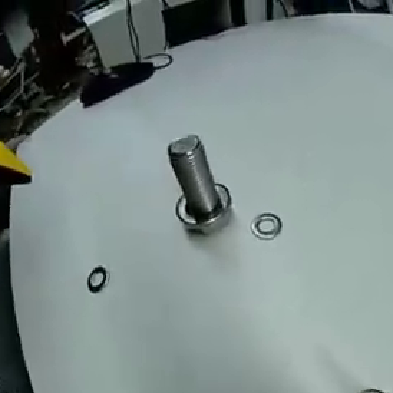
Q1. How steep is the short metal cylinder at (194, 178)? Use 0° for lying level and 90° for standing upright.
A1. 88°

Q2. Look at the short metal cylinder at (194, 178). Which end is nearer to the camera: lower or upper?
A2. The upper end

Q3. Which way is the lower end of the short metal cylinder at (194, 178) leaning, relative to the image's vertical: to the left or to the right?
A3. To the right

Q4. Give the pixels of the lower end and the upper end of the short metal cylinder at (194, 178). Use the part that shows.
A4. (209, 219) and (181, 137)

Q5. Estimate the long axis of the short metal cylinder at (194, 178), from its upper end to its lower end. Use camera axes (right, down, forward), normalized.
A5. x=0.27, y=0.68, z=0.69

